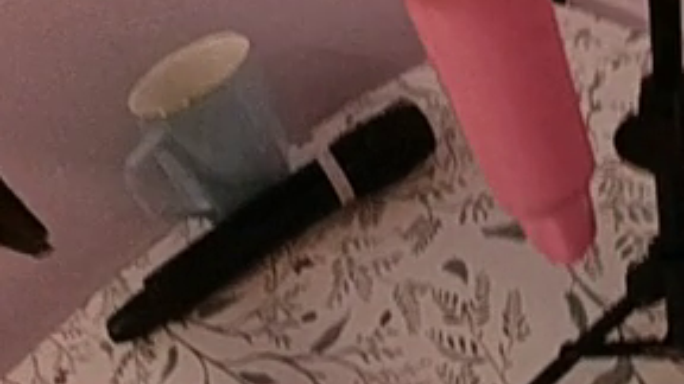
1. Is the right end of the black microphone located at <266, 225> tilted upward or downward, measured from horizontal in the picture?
Upward.
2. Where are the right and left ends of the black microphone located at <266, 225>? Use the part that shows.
<430, 125> and <111, 339>
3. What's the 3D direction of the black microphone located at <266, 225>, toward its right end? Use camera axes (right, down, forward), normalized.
[0.86, -0.51, 0.05]
